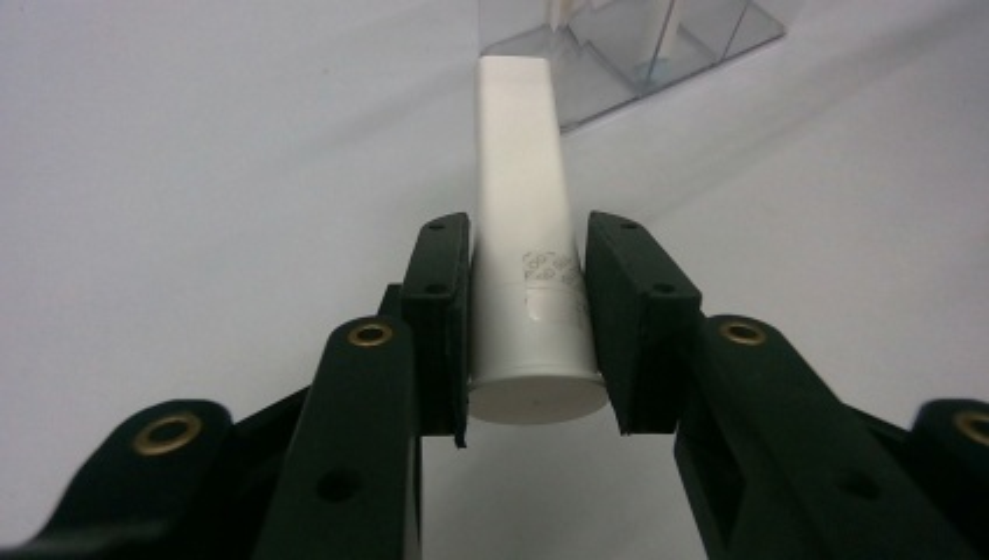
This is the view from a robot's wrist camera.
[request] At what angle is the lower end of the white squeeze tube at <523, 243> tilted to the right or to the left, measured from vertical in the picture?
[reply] To the right by 2°.
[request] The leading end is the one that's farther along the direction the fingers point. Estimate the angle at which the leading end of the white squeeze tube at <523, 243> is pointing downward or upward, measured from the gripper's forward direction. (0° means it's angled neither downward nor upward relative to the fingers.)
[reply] Upward by 42°.
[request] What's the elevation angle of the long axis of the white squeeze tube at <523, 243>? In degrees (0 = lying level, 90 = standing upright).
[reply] 1°.
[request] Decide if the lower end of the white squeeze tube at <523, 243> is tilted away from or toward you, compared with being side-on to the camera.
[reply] Toward me.
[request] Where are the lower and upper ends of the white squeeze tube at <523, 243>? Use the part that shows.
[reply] <530, 424> and <516, 54>
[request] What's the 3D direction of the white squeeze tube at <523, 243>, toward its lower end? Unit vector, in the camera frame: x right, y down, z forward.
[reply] x=0.00, y=0.86, z=-0.51
